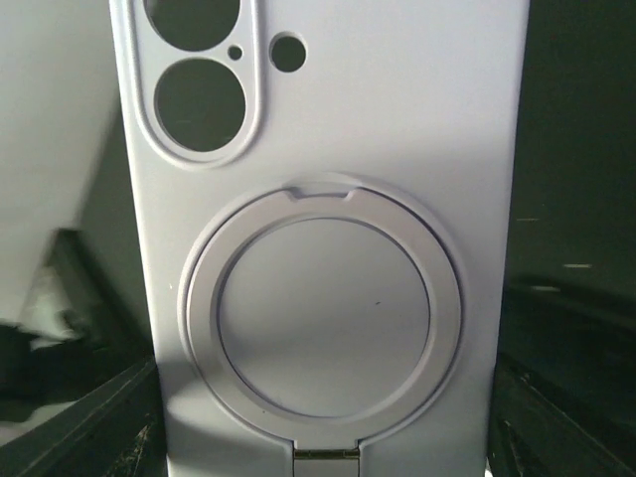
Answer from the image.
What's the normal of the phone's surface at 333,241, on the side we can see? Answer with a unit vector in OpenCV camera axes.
[-0.02, 0.18, -0.98]

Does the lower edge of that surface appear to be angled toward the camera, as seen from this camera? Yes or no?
no

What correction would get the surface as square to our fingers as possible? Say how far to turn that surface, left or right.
turn it right by 1°

